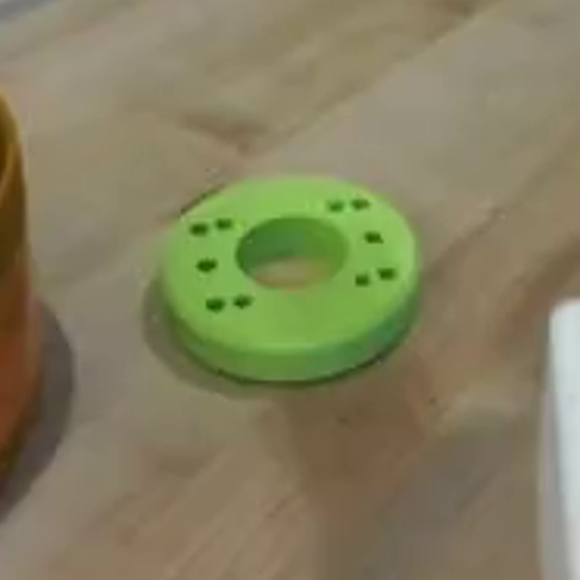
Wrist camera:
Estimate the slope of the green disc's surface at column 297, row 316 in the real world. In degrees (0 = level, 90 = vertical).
1°
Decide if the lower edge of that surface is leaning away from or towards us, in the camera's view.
towards us
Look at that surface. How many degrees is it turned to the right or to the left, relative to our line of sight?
to the left by 3°
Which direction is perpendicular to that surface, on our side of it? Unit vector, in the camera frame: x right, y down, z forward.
x=-0.04, y=-0.71, z=-0.71
